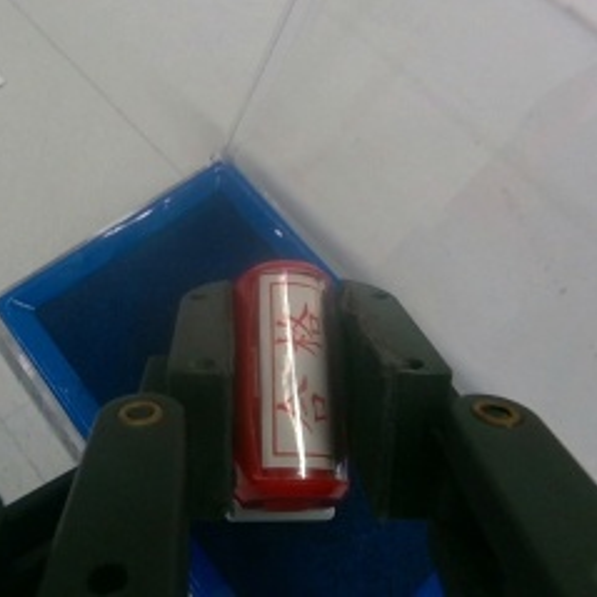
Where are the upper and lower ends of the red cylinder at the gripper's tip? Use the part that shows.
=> (273, 261) and (293, 510)
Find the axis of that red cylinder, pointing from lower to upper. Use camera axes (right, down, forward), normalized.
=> (-0.09, -0.90, 0.44)
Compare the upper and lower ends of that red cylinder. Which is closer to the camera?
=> The lower end.
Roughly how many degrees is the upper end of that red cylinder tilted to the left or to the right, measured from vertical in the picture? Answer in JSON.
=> {"direction": "left", "degrees": 5}
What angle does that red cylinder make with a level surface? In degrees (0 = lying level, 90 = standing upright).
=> 4 deg.
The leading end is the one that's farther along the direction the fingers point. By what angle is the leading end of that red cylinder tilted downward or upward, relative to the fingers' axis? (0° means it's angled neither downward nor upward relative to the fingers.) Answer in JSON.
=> {"direction": "up", "degrees": 45}
